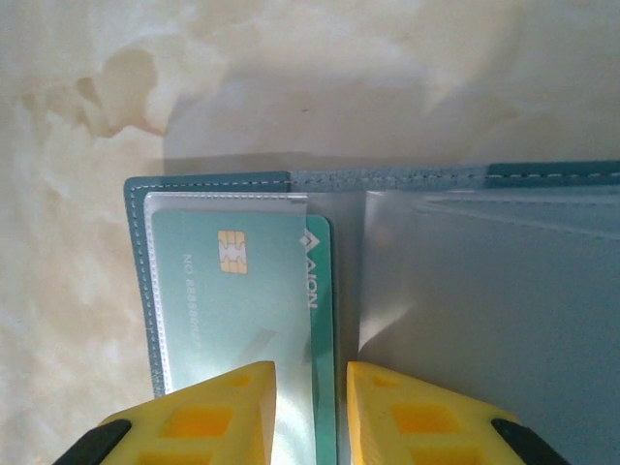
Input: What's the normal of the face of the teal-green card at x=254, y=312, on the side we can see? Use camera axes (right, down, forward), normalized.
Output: (-0.44, 0.18, -0.88)
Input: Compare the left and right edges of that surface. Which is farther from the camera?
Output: The left edge
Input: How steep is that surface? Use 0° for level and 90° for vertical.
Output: 3°
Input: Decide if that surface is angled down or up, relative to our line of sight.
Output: Down
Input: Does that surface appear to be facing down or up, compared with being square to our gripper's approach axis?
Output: Up
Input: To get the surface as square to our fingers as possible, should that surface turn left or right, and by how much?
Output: Turn it 27° right
